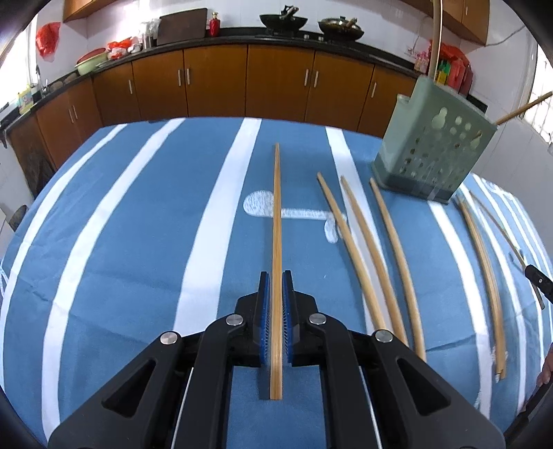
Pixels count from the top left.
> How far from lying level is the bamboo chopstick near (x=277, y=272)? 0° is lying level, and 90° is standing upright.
4°
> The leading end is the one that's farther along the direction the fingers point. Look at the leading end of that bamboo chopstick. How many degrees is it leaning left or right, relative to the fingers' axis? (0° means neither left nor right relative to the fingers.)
right by 1°
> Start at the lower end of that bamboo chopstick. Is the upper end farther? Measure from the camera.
yes
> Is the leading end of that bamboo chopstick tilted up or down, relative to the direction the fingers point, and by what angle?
up by 32°
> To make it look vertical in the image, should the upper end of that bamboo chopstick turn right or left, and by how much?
0°
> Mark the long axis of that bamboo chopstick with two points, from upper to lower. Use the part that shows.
(x=277, y=143) and (x=276, y=399)
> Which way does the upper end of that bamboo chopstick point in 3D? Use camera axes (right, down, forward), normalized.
x=0.01, y=-0.73, z=0.68
